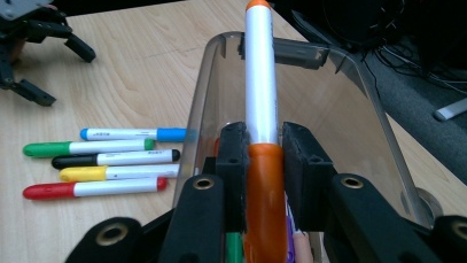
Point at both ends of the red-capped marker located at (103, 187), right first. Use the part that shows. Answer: (166, 183) and (23, 193)
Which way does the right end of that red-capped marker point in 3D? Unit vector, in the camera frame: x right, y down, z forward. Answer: x=0.98, y=-0.03, z=0.18
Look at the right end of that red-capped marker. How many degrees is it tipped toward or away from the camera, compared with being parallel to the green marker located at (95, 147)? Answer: 1 deg away from the camera
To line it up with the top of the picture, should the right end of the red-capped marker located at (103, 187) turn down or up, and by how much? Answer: turn it 4 deg down
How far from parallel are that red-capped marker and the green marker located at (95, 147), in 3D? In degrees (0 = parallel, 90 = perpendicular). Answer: 1 deg
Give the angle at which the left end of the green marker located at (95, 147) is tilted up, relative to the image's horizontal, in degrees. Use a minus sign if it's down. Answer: -3
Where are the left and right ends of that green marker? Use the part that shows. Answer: (23, 150) and (153, 144)
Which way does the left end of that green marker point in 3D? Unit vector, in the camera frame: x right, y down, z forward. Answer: x=-0.98, y=0.04, z=-0.17
